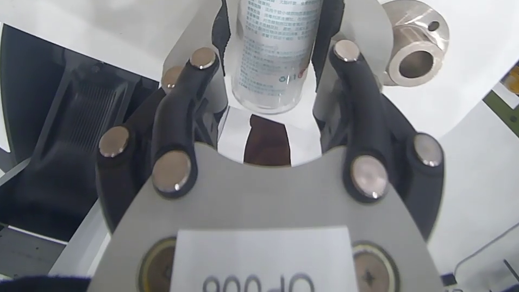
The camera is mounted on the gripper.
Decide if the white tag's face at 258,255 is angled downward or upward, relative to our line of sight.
Up
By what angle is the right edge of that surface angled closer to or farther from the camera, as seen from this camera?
2 degrees closer
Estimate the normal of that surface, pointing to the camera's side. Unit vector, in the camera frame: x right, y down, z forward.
(-0.03, -0.48, -0.87)
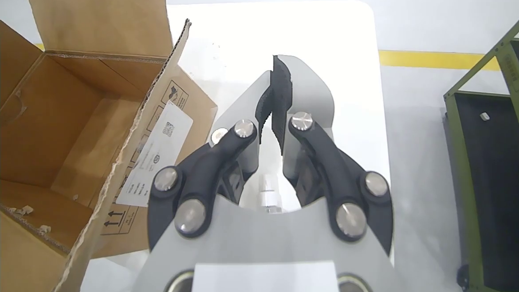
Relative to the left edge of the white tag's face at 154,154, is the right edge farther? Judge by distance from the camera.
Yes
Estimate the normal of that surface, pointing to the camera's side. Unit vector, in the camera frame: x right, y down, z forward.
(0.94, 0.23, -0.25)
